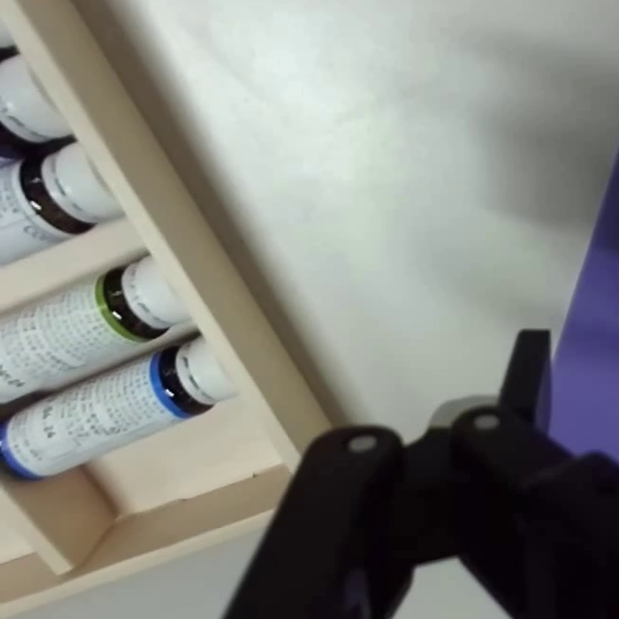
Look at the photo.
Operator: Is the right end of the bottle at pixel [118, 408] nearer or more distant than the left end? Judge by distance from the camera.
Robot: nearer
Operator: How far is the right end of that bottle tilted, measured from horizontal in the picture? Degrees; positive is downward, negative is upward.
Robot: -25
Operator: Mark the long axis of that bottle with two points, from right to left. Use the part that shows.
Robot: [219, 361] and [0, 465]
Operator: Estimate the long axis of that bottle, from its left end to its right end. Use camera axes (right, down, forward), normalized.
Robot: x=0.81, y=-0.41, z=-0.42
